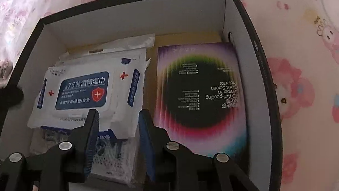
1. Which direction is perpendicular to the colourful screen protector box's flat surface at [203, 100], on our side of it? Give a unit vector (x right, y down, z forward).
[-0.10, -0.37, -0.92]
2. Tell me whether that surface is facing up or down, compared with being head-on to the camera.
up
